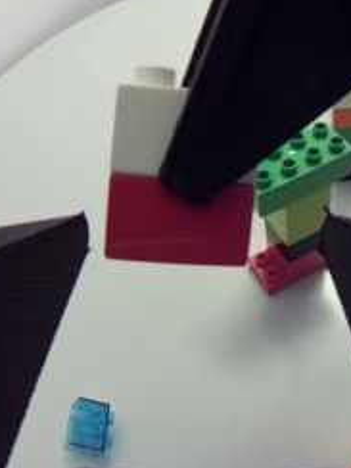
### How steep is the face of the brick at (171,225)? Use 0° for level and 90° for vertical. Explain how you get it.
Normal (right, down, forward): (0.05, 0.31, -0.95)
Up: (-0.21, -0.61, -0.77)
Result: 58°.

